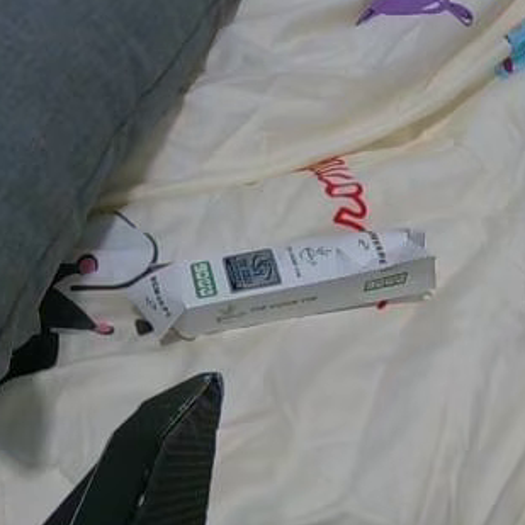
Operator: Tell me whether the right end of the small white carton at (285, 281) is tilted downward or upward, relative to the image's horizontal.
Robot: Upward
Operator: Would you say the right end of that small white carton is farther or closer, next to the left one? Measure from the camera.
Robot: Farther
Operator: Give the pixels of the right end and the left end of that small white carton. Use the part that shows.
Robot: (433, 254) and (131, 310)
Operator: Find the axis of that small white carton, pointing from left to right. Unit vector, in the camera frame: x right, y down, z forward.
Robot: (0.98, -0.18, 0.13)
